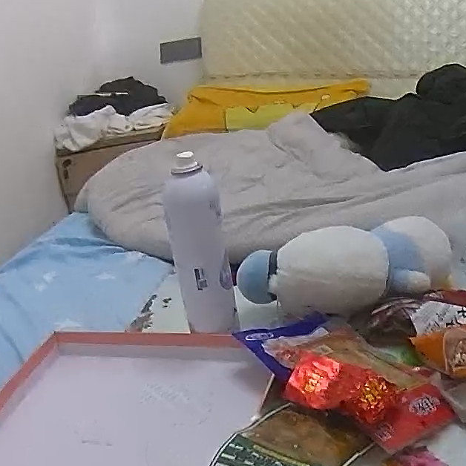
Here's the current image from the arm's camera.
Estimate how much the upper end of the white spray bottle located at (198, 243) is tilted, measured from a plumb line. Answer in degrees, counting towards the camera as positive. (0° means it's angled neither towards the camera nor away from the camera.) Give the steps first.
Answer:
Ends: upper (184, 150); lower (215, 335)
Axis, lower to upper (right, down, forward): [-0.15, -0.94, -0.30]
Up: [-0.11, -0.93, -0.35]
Result: -3
